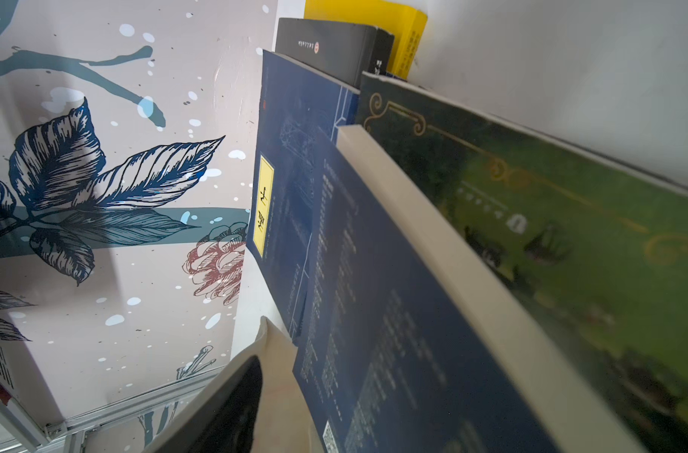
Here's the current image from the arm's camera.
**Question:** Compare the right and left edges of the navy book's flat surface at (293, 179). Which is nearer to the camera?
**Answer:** the right edge

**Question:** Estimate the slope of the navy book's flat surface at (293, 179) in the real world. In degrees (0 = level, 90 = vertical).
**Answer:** 2°

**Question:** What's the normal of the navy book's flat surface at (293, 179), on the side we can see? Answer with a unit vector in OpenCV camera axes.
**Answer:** (-0.81, 0.10, -0.57)

